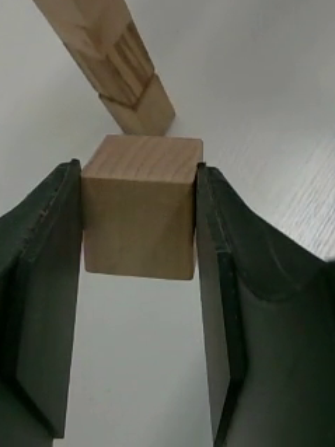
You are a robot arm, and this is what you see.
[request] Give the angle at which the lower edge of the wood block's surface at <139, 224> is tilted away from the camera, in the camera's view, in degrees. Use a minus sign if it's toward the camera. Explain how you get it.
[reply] Normal (right, down, forward): x=-0.09, y=0.53, z=-0.85
Result: 32
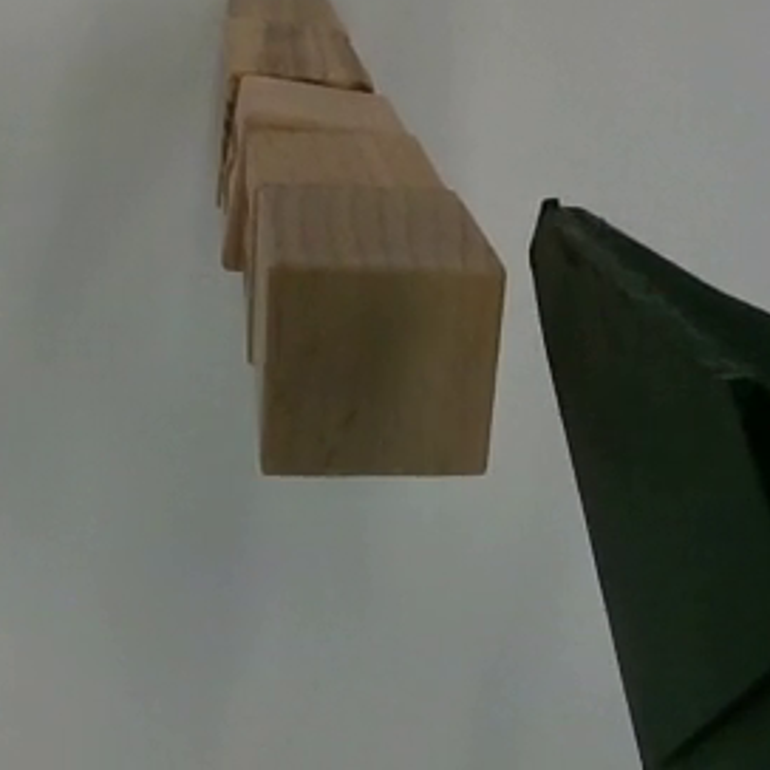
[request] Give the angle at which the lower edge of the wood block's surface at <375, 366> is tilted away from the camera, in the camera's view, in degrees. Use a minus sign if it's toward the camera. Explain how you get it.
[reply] Normal (right, down, forward): x=0.16, y=0.43, z=-0.89
Result: 25
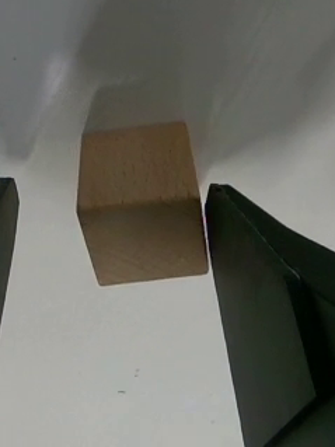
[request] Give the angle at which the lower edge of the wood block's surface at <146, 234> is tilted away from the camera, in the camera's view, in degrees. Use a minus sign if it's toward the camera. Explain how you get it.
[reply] Normal (right, down, forward): x=0.08, y=0.69, z=-0.72
Result: 45
